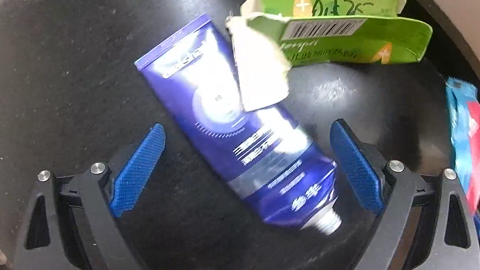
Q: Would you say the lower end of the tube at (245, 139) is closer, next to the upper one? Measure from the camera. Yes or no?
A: no
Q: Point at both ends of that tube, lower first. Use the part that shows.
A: (336, 229) and (162, 39)
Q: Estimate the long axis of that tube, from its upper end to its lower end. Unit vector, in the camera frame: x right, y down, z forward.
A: x=0.66, y=0.74, z=0.13
